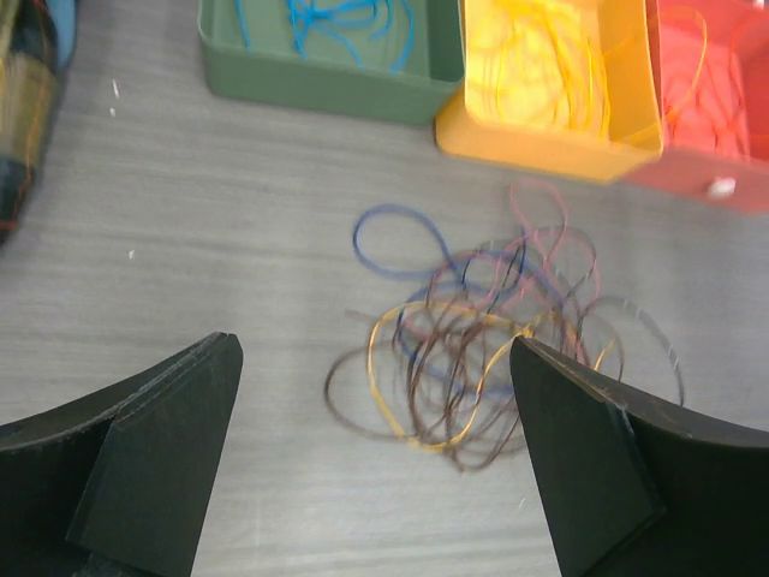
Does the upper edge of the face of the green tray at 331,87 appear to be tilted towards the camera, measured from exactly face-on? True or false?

true

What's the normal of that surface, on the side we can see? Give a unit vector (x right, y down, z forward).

(0.01, 0.98, -0.19)

